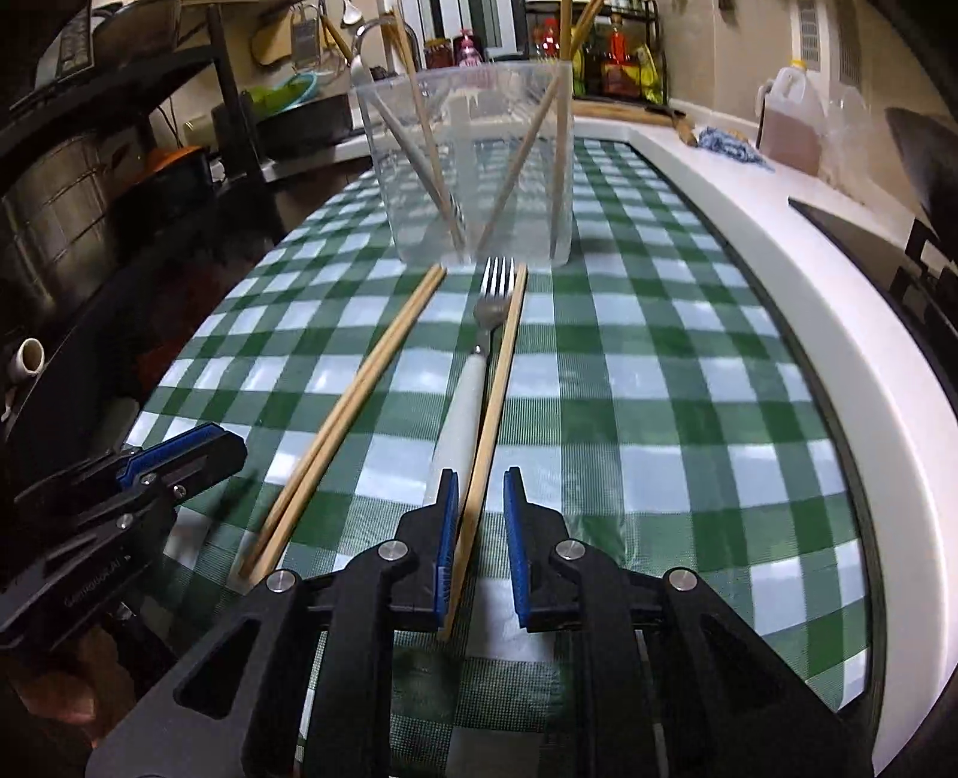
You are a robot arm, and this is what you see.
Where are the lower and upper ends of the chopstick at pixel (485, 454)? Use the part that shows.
(442, 641) and (523, 264)
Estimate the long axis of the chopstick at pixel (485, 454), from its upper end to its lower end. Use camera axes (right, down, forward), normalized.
(-0.19, 0.76, -0.62)
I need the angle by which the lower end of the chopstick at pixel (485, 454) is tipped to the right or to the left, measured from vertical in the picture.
To the left by 12°
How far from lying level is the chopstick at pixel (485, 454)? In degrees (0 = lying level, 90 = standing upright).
1°
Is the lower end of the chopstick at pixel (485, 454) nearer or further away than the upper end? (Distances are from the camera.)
Nearer
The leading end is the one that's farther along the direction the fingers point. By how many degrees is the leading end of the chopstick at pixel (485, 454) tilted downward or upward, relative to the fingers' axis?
Upward by 37°
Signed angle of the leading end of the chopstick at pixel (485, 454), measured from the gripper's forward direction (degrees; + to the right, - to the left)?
14
